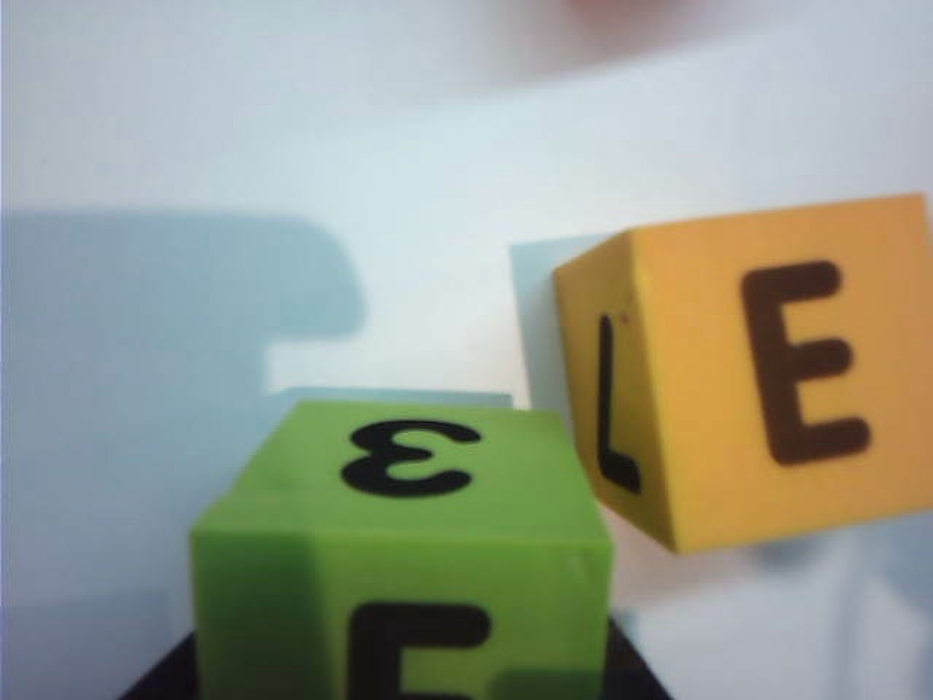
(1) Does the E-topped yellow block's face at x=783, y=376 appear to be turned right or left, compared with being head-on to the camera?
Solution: Right.
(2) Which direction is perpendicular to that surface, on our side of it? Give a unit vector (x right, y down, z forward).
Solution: x=0.10, y=-0.06, z=-0.99
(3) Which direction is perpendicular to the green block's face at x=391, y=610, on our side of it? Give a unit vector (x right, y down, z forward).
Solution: x=0.01, y=0.19, z=-0.98
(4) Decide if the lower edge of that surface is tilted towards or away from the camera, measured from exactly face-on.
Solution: Away.
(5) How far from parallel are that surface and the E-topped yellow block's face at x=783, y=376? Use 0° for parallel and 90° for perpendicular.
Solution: 16 degrees.
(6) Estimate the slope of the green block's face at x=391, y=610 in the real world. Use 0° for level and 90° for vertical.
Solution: 14 degrees.
